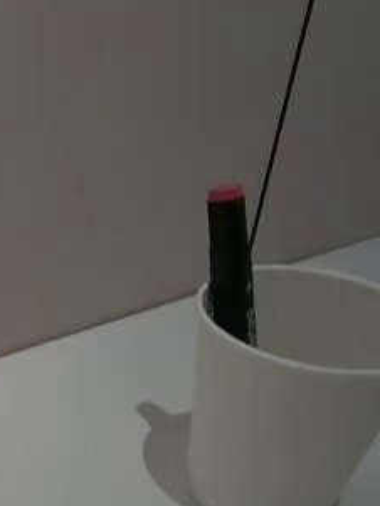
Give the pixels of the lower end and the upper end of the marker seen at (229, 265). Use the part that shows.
(236, 346) and (223, 184)
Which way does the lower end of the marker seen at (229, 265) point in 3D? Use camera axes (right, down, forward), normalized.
(0.10, 0.98, 0.20)
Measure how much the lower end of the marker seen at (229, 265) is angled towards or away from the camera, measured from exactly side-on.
13 degrees away
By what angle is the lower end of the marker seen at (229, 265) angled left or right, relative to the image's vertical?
5 degrees right
